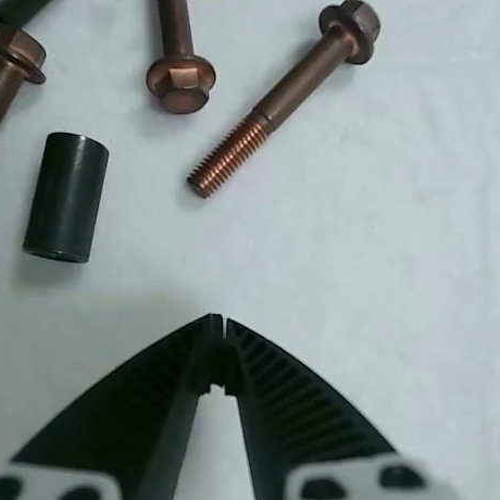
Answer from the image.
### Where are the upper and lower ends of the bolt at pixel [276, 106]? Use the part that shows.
[372, 9] and [193, 191]

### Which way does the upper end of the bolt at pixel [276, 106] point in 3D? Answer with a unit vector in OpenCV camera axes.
(0.70, -0.72, 0.06)

